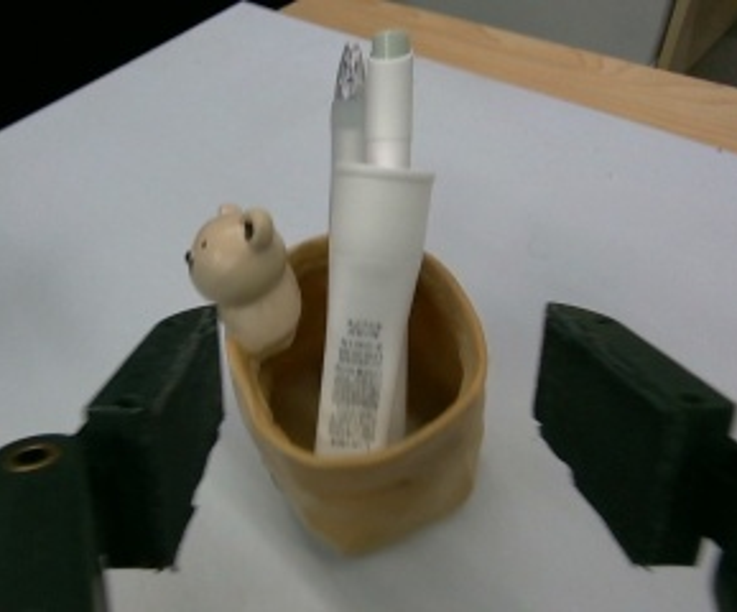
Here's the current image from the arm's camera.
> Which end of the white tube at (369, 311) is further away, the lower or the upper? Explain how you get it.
Ends: upper (379, 165); lower (359, 458)
Axis, lower to upper (right, down, forward): x=0.07, y=-0.98, z=-0.17
Result: lower
